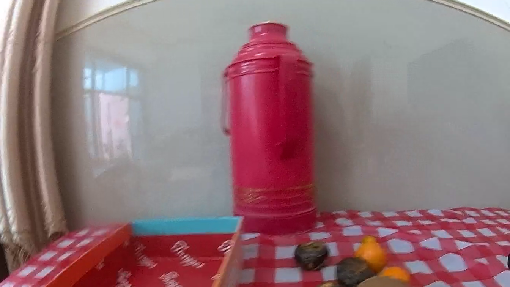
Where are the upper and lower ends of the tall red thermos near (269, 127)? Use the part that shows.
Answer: (264, 22) and (275, 235)
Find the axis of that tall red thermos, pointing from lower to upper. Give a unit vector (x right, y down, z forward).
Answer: x=-0.07, y=-1.00, z=-0.05
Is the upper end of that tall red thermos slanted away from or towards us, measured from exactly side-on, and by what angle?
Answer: 0 deg
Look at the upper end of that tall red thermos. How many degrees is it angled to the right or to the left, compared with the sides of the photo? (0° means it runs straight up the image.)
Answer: 3 deg left
